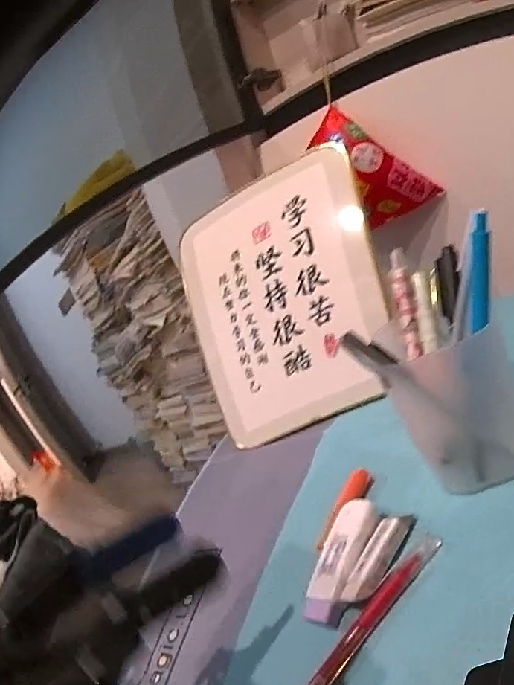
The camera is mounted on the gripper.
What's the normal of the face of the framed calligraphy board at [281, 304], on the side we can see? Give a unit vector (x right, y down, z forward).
[-0.52, 0.05, -0.85]
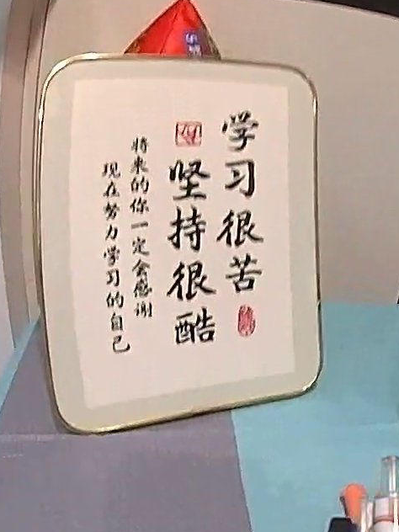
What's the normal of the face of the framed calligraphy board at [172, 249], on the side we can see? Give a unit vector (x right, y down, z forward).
[0.26, -0.03, -0.96]
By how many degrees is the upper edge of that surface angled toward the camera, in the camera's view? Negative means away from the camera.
-4
